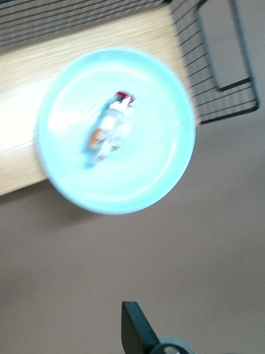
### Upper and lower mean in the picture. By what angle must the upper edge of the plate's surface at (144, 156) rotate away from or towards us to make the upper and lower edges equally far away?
0 degrees

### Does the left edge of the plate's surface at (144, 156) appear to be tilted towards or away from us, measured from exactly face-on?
towards

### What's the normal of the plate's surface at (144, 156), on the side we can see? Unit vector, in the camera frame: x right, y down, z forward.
[0.42, 0.06, -0.91]

